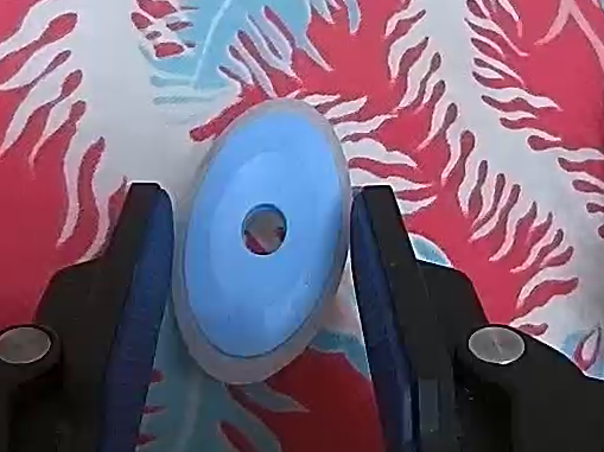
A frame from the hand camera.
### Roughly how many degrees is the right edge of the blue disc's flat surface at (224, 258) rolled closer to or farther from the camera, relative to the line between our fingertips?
0 degrees

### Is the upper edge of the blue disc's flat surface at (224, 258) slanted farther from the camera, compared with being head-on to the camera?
yes

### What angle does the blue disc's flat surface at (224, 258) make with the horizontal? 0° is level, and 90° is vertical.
17 degrees

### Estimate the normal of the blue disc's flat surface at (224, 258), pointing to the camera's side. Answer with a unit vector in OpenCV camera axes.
x=0.05, y=-0.27, z=-0.96

